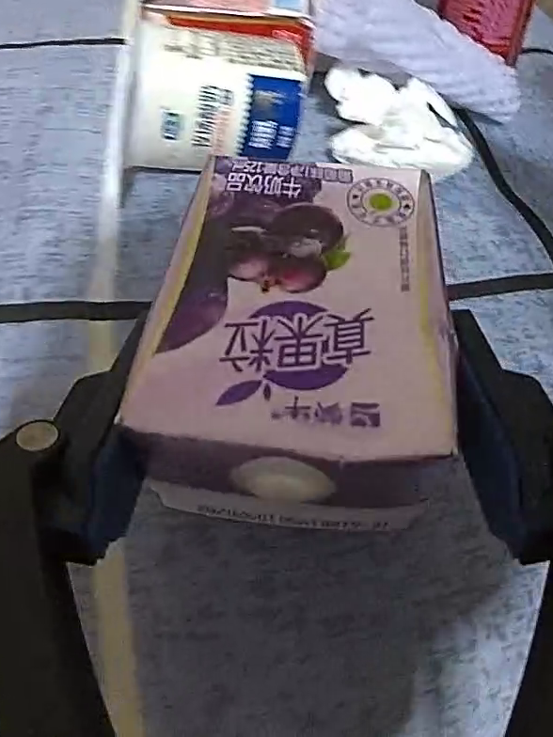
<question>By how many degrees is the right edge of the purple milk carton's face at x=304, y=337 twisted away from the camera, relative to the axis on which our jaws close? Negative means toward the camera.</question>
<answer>4</answer>
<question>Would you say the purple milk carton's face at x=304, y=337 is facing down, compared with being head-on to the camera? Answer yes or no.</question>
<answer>No</answer>
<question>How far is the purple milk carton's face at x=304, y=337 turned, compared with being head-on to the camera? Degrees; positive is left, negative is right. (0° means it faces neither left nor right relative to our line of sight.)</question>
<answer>-5</answer>
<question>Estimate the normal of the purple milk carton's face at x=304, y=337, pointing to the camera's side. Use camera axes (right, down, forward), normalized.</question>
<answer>[0.04, -0.55, -0.83]</answer>
